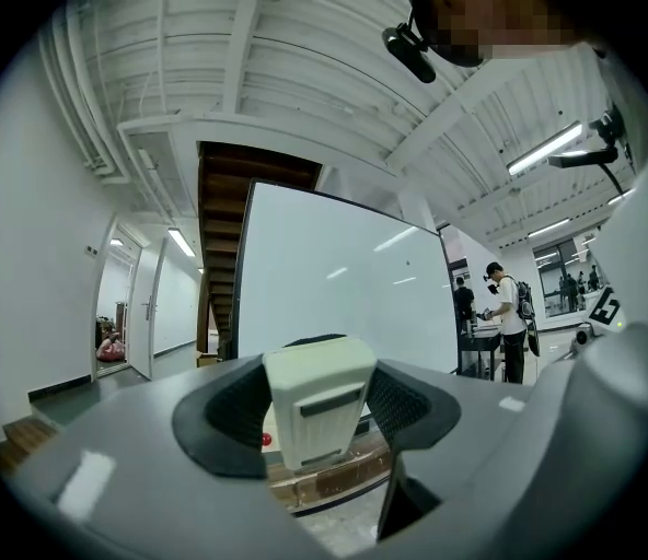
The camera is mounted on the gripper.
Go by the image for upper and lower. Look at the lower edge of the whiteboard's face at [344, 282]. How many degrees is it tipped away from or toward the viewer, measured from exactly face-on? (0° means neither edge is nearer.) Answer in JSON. {"direction": "toward", "degrees": 14}
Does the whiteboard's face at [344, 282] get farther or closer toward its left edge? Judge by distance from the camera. closer
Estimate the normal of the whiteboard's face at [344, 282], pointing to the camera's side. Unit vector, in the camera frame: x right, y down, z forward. x=0.40, y=-0.23, z=-0.89
